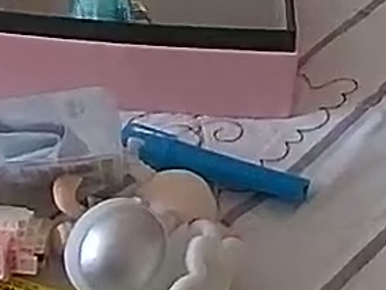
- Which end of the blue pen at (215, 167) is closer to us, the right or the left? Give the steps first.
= Ends: left (120, 136); right (310, 195)
Axis, right to left (right, down, forward): (-0.92, -0.32, 0.21)
Result: the right end
